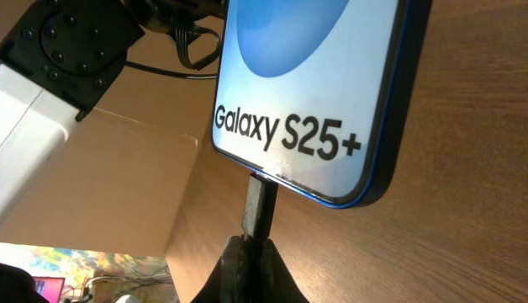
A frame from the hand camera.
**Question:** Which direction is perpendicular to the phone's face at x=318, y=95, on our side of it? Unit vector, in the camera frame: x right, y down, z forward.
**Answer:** [-0.79, -0.08, -0.61]

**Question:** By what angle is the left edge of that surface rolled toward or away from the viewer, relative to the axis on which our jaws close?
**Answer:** away by 53°

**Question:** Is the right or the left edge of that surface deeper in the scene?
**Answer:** left

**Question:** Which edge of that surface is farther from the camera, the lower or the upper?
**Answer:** upper

